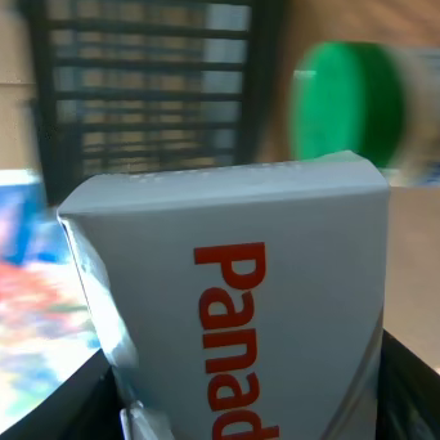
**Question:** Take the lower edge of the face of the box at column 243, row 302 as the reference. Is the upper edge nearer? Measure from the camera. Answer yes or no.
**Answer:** yes

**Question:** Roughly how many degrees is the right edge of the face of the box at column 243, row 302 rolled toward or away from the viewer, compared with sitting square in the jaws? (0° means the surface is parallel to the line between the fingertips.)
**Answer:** away by 3°

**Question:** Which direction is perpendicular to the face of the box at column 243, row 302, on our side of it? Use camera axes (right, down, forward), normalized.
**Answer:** x=0.01, y=0.32, z=-0.95

